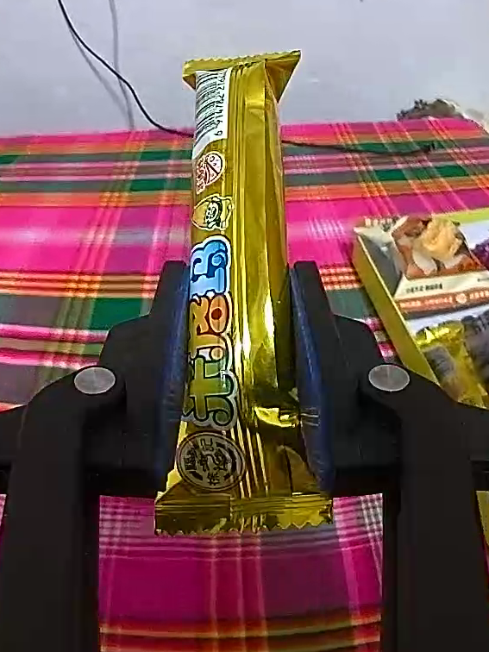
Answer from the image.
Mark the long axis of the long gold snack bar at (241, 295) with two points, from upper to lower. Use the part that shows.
(238, 52) and (242, 535)

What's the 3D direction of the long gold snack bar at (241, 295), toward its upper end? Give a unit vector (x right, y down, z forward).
x=-0.01, y=-0.96, z=0.26

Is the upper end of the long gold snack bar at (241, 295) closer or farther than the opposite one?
Farther

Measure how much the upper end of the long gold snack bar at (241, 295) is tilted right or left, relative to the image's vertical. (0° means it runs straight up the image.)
0°

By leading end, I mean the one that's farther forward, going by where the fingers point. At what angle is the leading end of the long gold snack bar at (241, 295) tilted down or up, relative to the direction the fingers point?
40° up

